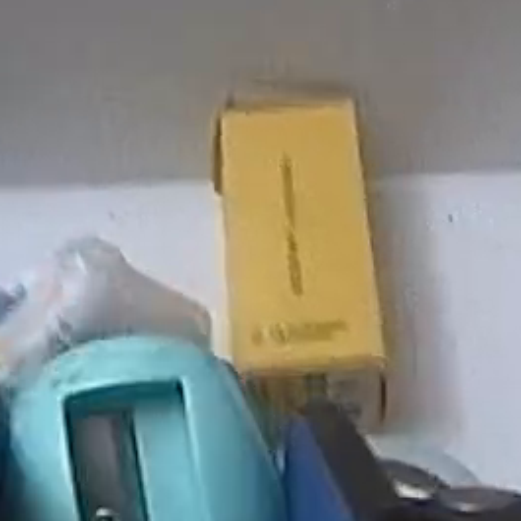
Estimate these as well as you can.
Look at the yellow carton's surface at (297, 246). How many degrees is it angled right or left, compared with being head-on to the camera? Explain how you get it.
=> Normal (right, down, forward): (-0.09, -0.60, -0.80)
Result: 5 degrees left
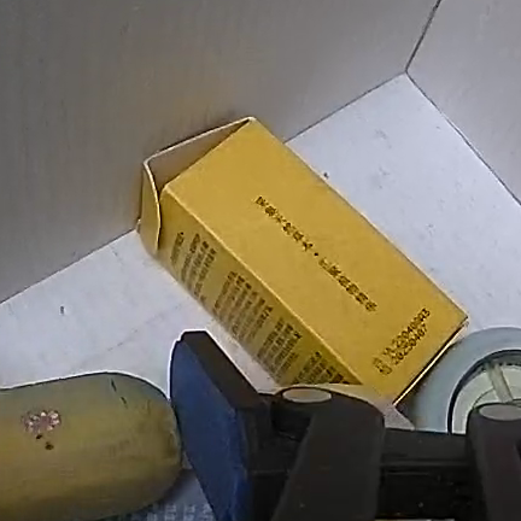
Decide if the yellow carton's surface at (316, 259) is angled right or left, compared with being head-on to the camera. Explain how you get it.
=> Normal (right, down, forward): (0.19, -0.41, -0.89)
Result: right
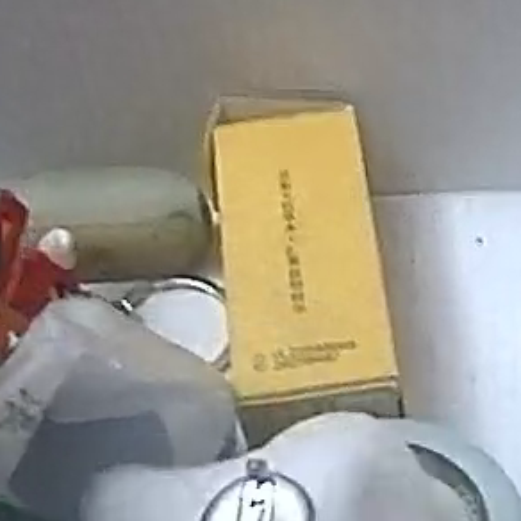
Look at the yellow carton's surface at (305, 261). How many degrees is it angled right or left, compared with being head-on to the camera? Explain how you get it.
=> Normal (right, down, forward): (-0.18, -0.61, -0.77)
Result: 11 degrees left
